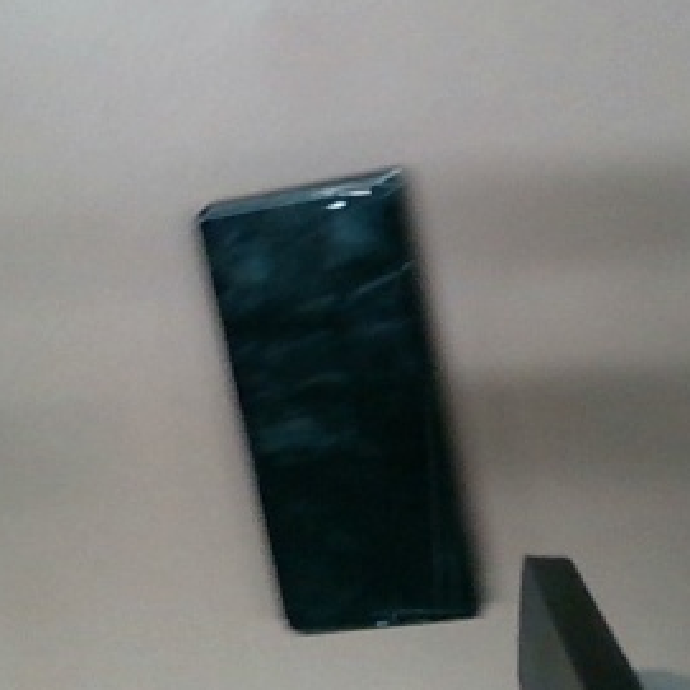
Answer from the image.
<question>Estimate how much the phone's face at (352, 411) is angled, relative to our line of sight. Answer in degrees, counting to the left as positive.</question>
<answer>8</answer>
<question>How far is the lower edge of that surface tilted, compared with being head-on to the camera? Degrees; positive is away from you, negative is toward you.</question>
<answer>20</answer>
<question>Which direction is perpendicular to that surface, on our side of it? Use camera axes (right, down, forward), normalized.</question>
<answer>(-0.13, 0.27, -0.95)</answer>
